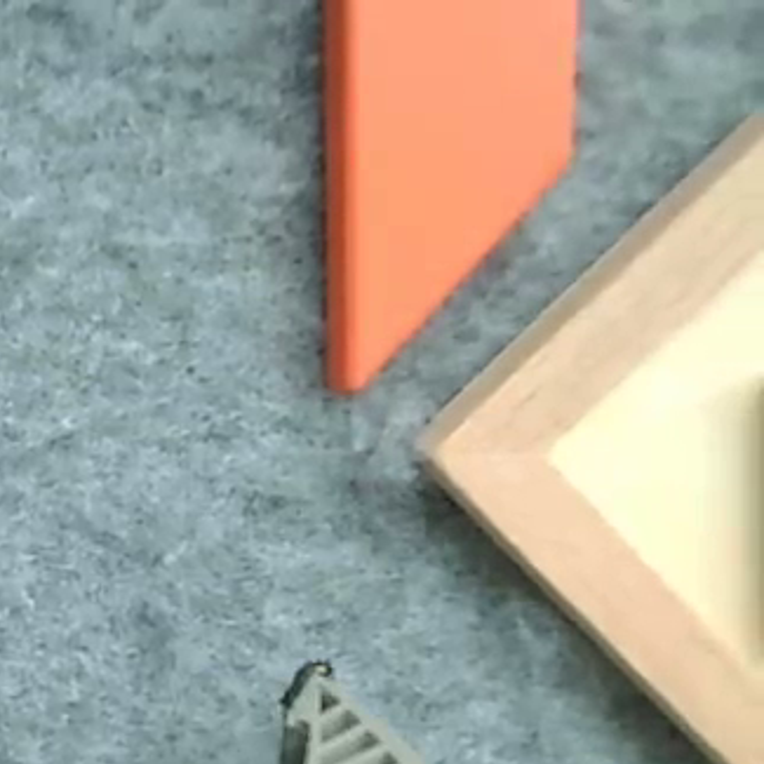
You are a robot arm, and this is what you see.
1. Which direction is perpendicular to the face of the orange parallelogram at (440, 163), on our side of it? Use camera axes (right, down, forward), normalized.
x=0.31, y=0.09, z=-0.95
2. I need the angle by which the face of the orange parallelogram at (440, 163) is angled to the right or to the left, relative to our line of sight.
right by 20 degrees
